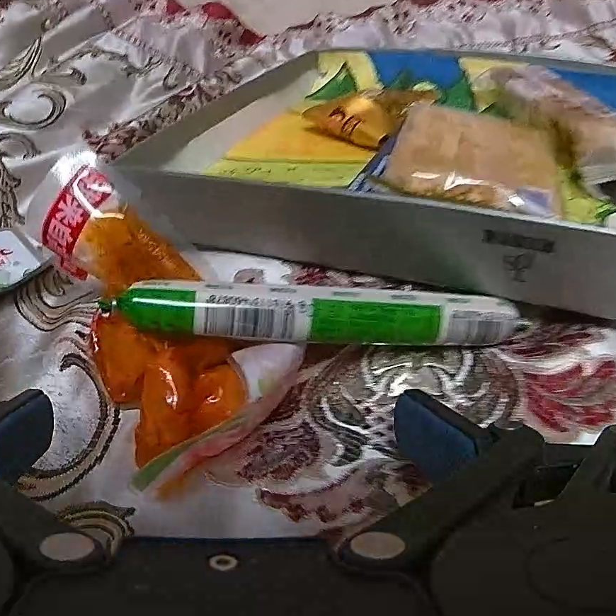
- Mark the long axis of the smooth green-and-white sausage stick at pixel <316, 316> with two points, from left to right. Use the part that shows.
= <110, 303> and <521, 324>
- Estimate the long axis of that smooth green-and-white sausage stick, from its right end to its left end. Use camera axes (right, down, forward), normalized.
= x=-0.98, y=-0.06, z=-0.18
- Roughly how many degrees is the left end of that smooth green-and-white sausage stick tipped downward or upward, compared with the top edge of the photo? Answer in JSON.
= {"direction": "up", "degrees": 3}
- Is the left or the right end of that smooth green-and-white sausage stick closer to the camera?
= Left.
